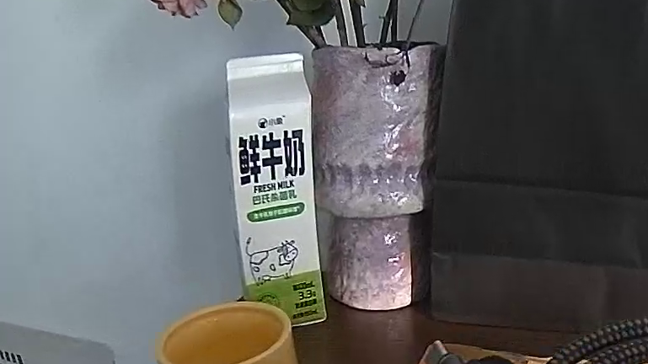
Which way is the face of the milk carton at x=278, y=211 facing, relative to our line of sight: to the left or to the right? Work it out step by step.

Normal (right, down, forward): [0.22, 0.19, -0.96]
Result: right

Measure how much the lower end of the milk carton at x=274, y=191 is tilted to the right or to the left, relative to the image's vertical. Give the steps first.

Ends: lower x=286, y=327; upper x=273, y=54
Result: 3° right

